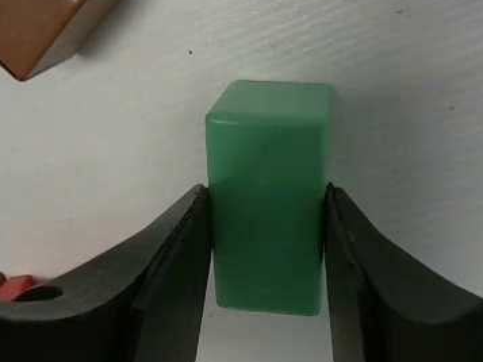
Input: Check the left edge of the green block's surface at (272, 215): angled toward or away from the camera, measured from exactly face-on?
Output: Away.
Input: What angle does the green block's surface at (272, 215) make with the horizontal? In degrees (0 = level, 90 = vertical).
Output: 2°.
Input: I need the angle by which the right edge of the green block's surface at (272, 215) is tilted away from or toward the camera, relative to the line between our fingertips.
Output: 6° toward.
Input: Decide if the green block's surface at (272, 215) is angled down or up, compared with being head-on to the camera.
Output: Down.
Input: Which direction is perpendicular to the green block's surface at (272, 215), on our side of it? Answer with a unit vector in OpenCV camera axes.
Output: (-0.20, 0.42, -0.88)
